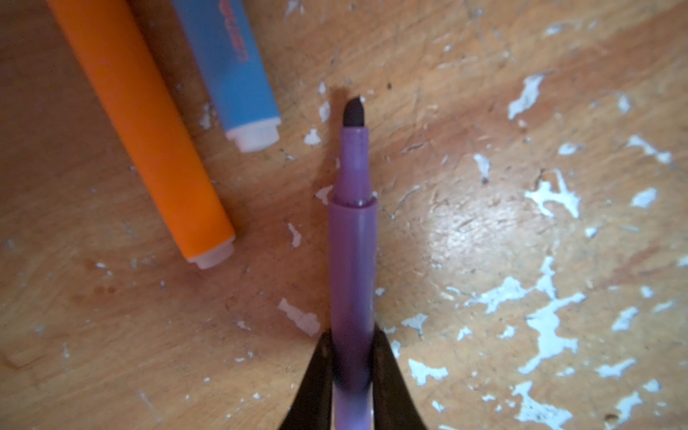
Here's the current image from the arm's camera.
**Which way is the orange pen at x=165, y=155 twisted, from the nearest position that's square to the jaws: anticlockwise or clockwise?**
anticlockwise

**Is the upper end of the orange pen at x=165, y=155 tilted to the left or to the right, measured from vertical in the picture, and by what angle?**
27° to the left

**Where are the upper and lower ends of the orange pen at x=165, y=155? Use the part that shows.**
x=86, y=0 and x=219, y=262

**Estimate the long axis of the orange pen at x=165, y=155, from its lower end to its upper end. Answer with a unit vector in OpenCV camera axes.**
x=-0.32, y=-0.90, z=-0.30

